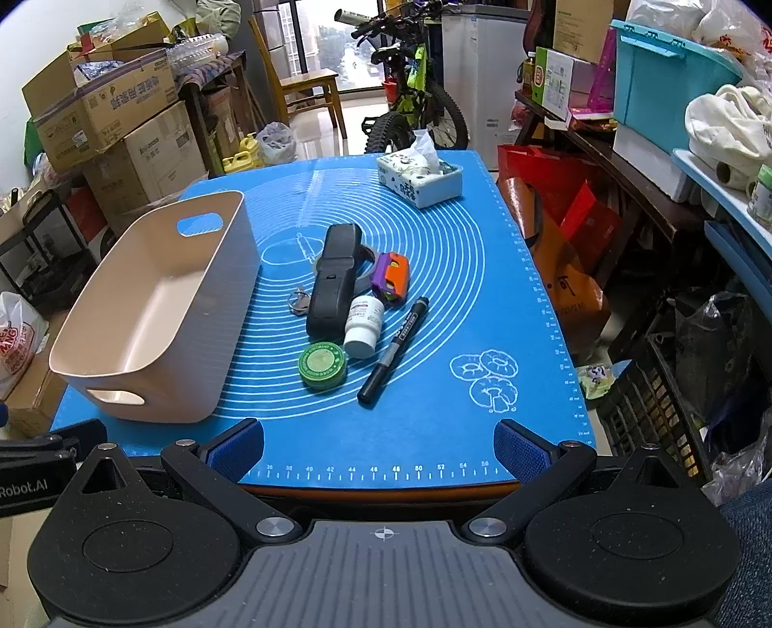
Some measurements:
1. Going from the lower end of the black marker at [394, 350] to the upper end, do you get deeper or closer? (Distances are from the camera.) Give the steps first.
Ends: upper [427, 297]; lower [361, 403]
Axis, lower to upper (right, down, forward): (0.47, -0.69, 0.55)
Result: deeper
